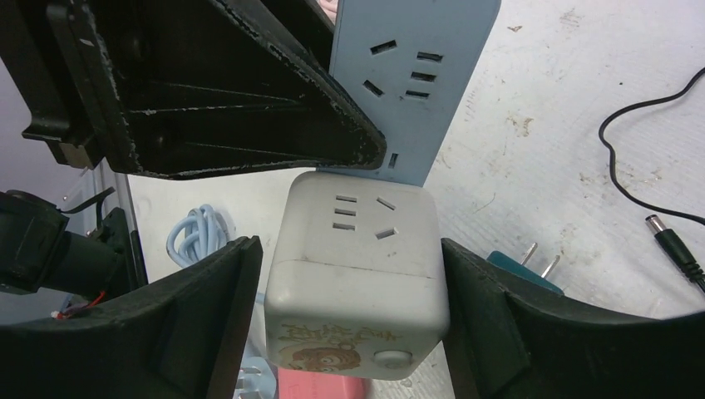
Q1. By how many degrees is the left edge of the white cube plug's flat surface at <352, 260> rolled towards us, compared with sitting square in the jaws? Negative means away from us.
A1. 6

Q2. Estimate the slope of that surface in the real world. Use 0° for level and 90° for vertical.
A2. 38 degrees

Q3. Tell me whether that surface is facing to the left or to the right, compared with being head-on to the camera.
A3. Right

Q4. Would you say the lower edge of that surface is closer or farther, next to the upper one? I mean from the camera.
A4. Closer

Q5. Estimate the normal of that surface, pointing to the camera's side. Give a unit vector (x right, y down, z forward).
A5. [0.12, -0.66, -0.74]

